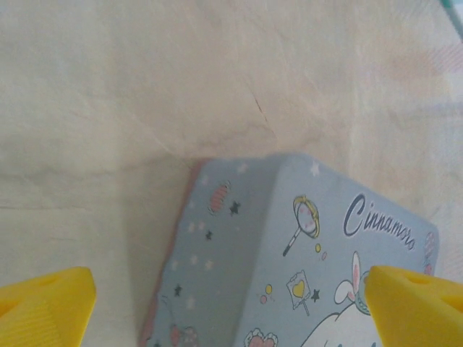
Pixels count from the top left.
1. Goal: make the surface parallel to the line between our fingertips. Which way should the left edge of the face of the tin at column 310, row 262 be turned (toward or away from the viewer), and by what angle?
Turn it 34° away from the viewer.
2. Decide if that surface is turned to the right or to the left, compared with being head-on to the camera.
Right.
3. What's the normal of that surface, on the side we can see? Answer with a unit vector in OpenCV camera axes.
[0.57, 0.06, -0.82]
